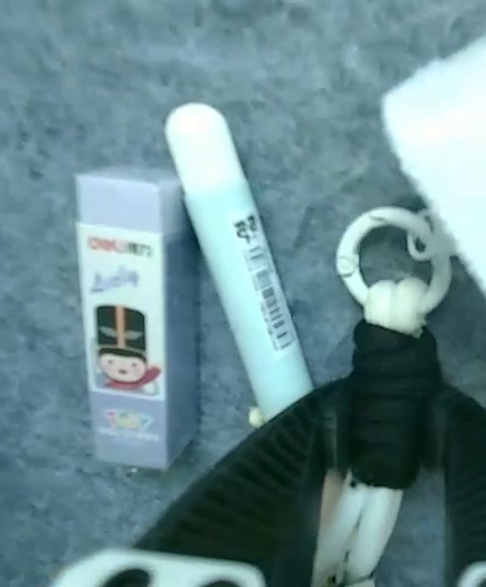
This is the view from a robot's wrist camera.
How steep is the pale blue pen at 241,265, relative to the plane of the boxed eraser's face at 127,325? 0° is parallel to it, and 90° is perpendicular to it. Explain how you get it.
Ends: lower 288,414; upper 189,103
Axis, upper to lower (right, down, forward): x=0.29, y=0.93, z=0.22
Other normal: x=-0.31, y=0.33, z=-0.89
Result: 1 deg
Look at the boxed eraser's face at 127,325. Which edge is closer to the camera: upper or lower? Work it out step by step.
Normal (right, down, forward): x=-0.31, y=0.33, z=-0.89
Result: The upper edge
